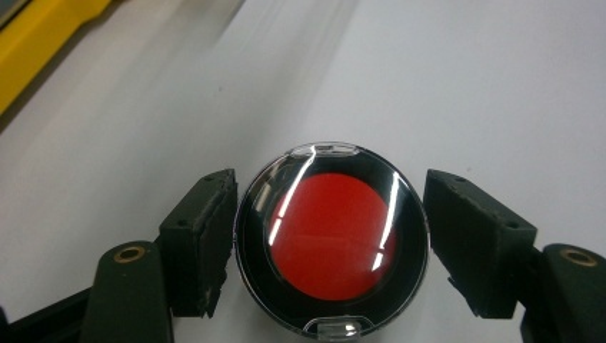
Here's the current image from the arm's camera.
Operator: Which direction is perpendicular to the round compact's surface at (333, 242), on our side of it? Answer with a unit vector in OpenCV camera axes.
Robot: (0.03, -0.31, -0.95)
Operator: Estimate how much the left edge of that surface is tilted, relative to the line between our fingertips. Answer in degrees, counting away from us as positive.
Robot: -2
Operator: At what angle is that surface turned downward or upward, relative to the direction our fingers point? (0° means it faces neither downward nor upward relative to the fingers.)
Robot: 35° upward.
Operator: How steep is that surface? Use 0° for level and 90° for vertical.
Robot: 5°.
